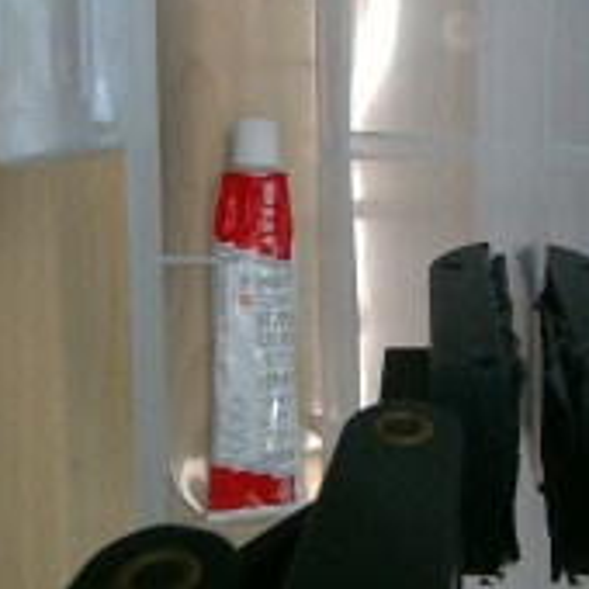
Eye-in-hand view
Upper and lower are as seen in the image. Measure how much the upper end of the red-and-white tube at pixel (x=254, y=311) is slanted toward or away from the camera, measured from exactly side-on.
0 degrees.
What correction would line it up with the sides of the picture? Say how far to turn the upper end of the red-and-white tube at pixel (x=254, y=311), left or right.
Turn it 1 degree right.
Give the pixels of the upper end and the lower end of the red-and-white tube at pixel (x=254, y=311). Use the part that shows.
(x=251, y=119) and (x=257, y=510)
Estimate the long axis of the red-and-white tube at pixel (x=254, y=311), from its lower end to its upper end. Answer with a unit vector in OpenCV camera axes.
(-0.02, -1.00, 0.02)
